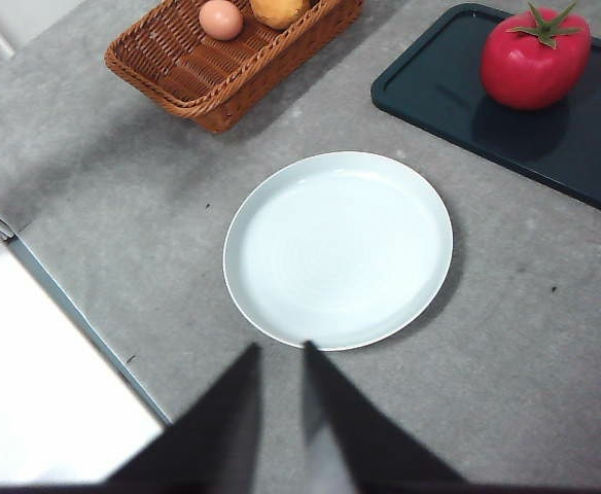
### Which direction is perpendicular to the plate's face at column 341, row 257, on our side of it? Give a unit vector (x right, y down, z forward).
(-0.22, -0.49, -0.84)

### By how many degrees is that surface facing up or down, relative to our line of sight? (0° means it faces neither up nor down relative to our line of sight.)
Up by 28 deg

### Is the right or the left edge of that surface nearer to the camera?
Right

